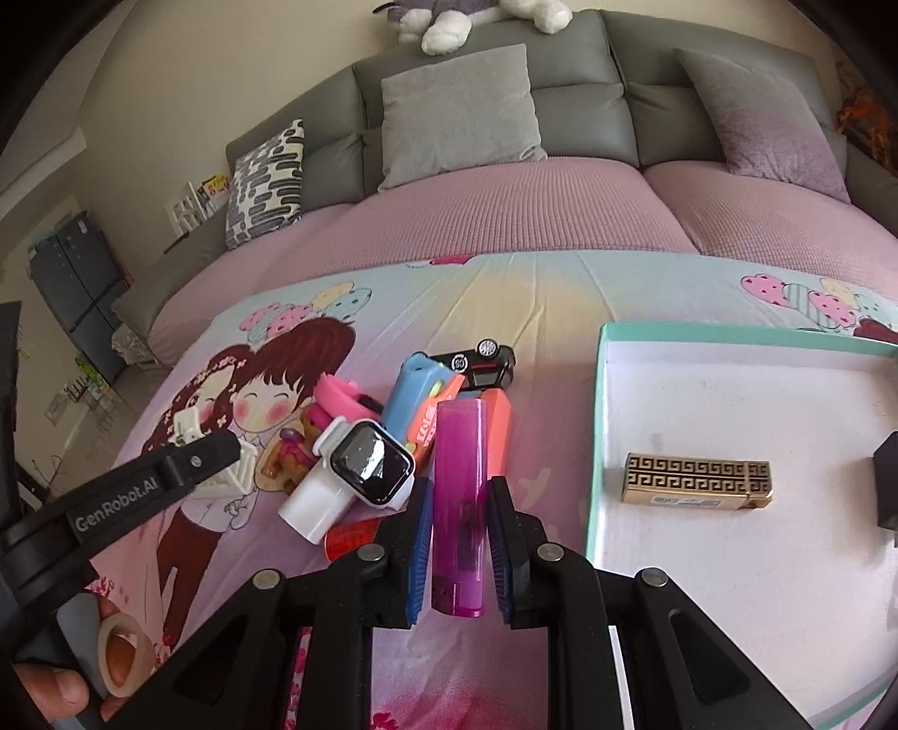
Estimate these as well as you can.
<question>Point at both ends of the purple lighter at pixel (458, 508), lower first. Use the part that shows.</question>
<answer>(454, 617) and (461, 398)</answer>
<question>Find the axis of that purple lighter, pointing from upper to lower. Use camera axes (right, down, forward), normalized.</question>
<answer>[-0.04, 0.91, -0.40]</answer>
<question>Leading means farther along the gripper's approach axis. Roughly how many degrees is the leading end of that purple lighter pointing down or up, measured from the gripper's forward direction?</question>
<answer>57° up</answer>
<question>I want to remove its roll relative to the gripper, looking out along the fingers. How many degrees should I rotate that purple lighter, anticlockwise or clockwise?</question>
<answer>turn it 2° anticlockwise</answer>
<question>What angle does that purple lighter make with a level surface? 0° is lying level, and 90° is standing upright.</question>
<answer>22°</answer>
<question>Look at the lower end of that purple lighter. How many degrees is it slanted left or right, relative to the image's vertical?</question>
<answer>2° left</answer>
